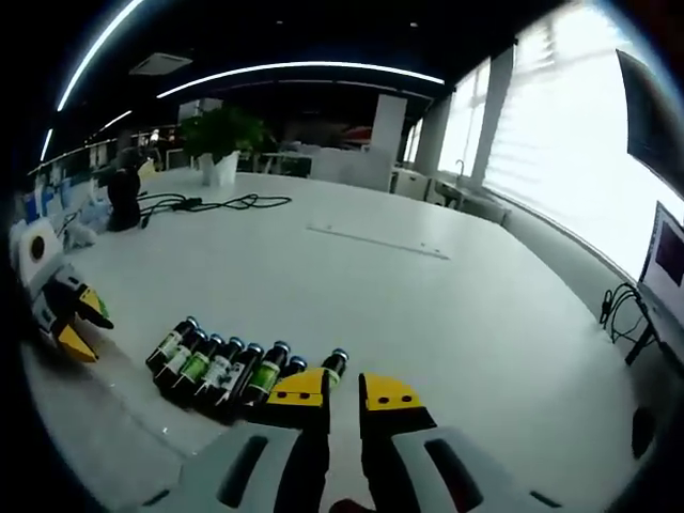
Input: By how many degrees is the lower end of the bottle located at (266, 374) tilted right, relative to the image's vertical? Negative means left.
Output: -31
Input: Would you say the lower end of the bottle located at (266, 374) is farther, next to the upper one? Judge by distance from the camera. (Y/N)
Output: N
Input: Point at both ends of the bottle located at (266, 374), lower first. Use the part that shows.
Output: (247, 406) and (285, 343)
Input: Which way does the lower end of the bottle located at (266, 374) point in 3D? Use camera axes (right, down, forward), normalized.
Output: (-0.24, 0.38, -0.89)
